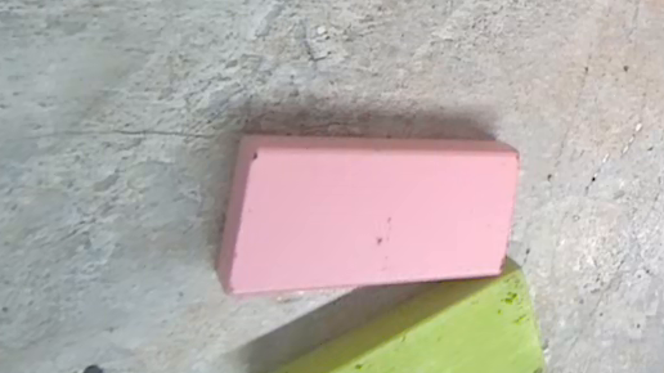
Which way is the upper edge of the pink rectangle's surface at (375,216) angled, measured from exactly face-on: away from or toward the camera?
Toward the camera
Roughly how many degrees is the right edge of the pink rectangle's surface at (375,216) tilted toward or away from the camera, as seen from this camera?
16° away from the camera
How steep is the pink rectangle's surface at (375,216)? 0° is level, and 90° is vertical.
1°
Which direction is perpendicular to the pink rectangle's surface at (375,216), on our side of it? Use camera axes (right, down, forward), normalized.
(0.22, 0.24, -0.94)
